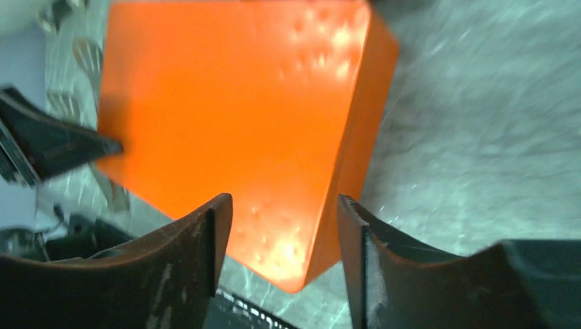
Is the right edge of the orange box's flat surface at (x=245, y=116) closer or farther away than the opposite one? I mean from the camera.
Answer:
closer
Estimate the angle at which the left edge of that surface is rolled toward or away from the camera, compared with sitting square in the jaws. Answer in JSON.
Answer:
{"direction": "away", "degrees": 33}
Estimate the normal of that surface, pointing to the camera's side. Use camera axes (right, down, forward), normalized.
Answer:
x=-0.56, y=0.03, z=-0.83
